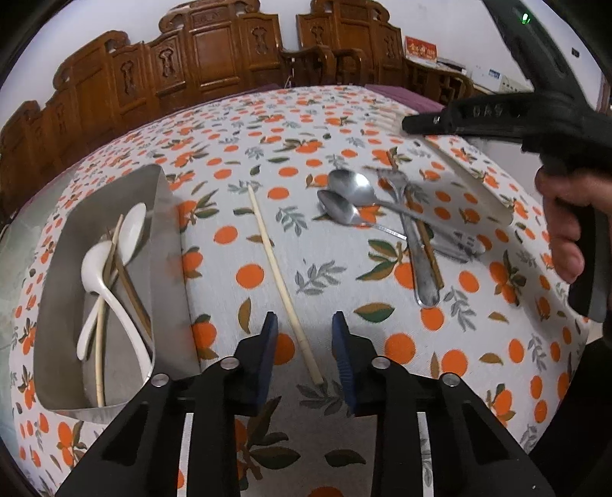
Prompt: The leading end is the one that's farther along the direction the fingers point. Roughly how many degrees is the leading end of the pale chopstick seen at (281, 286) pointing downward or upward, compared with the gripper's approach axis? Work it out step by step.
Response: Ends: upper (248, 185); lower (319, 385)
Axis, lower to upper (right, down, forward): x=-0.34, y=-0.72, z=0.60
Fingers: x=-0.01, y=-0.22, z=0.98
Result: 38 degrees upward

